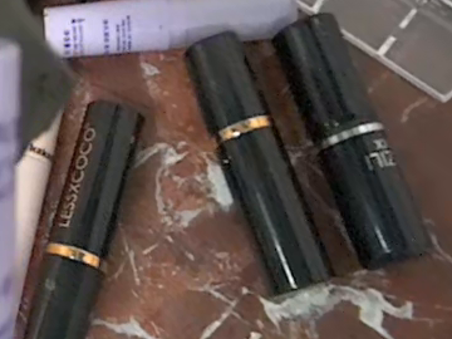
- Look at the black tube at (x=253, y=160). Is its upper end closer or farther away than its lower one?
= Farther away.
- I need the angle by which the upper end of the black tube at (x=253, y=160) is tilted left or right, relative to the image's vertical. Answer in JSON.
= {"direction": "left", "degrees": 22}
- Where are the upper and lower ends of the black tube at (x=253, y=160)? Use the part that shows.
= (x=204, y=39) and (x=304, y=286)
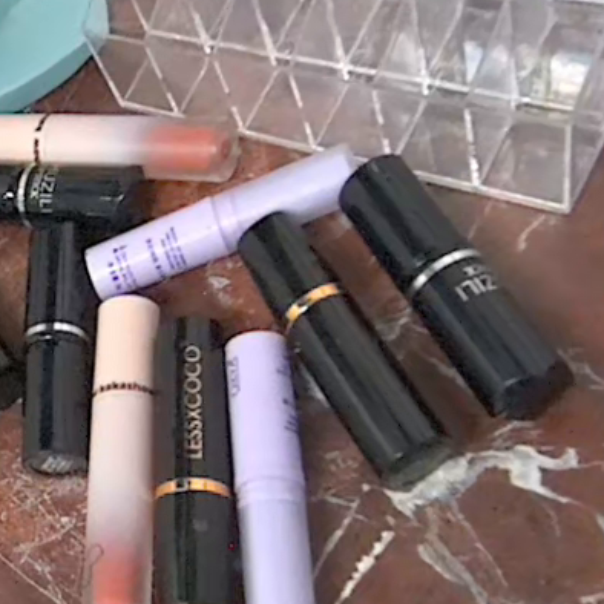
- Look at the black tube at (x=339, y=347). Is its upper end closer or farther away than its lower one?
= Farther away.
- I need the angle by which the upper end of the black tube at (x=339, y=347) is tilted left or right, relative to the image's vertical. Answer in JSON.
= {"direction": "left", "degrees": 33}
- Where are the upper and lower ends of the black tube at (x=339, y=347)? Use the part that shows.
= (x=258, y=221) and (x=423, y=478)
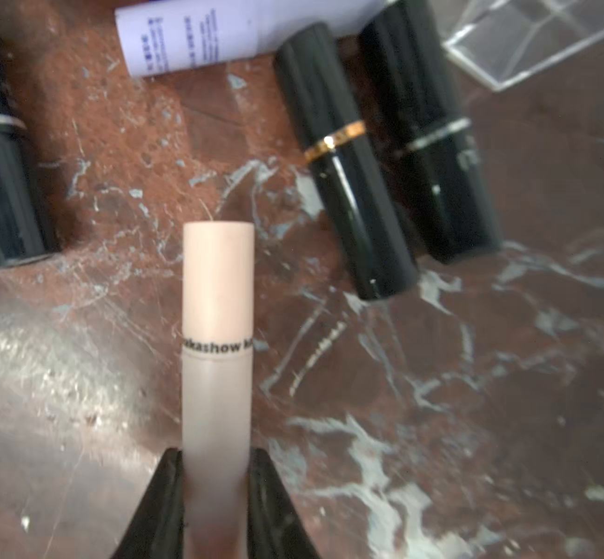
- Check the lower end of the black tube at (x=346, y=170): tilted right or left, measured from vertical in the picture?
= Right.
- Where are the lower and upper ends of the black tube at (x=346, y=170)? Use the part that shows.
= (x=392, y=295) and (x=295, y=33)
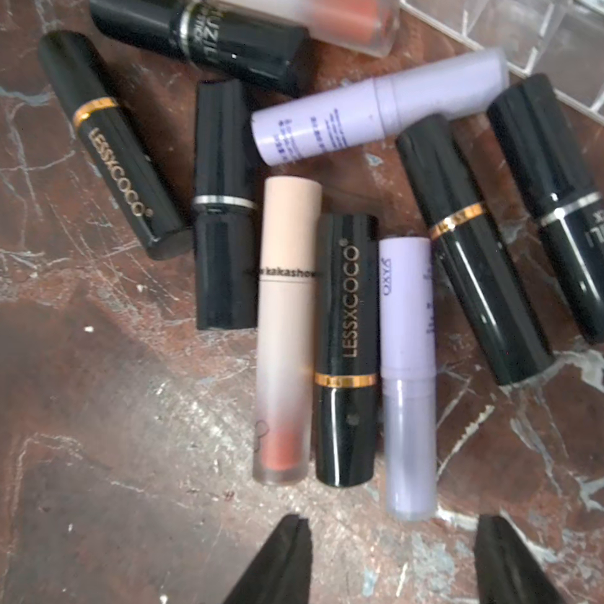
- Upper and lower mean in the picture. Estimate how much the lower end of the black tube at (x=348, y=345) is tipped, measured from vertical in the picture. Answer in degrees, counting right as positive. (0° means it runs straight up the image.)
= -1
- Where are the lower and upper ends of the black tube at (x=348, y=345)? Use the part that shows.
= (x=347, y=488) and (x=349, y=213)
